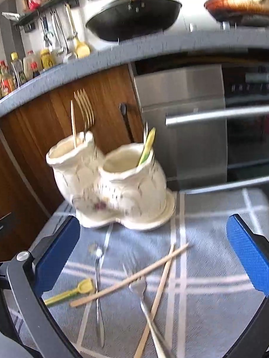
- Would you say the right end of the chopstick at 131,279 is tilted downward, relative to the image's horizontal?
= Nope
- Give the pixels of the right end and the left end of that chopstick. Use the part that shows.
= 189,244 and 70,306
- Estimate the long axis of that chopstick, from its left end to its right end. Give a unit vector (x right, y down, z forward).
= x=0.87, y=-0.44, z=0.20
